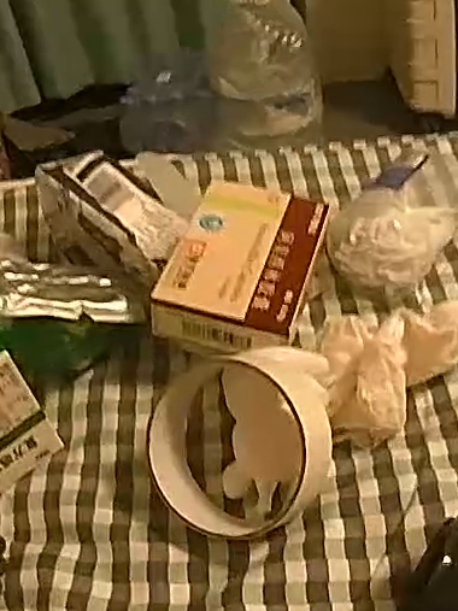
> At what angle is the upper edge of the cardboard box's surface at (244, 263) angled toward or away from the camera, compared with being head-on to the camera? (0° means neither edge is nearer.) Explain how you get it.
Normal (right, down, forward): [0.02, -0.66, -0.75]
Result: away by 45°
